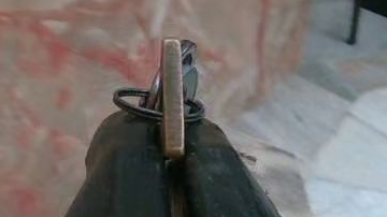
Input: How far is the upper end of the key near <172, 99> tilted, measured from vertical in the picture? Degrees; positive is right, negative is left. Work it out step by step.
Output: Ends: upper <171, 39>; lower <173, 159>
Result: -1
